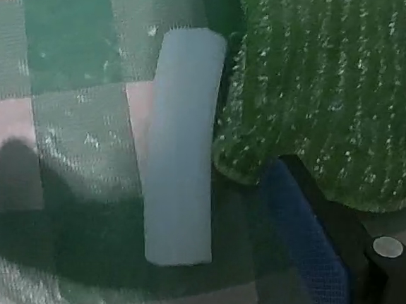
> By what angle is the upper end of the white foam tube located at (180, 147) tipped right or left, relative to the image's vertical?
4 degrees right
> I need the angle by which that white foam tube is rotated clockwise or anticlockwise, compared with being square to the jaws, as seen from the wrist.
4 degrees clockwise
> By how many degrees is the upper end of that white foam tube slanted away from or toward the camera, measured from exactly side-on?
2 degrees toward the camera
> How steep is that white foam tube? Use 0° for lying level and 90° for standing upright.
6 degrees
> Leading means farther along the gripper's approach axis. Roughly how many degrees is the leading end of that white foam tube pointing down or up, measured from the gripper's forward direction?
63 degrees up
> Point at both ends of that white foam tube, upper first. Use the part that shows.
(186, 28) and (170, 266)
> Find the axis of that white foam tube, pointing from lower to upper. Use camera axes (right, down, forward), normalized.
[0.05, -1.00, -0.04]
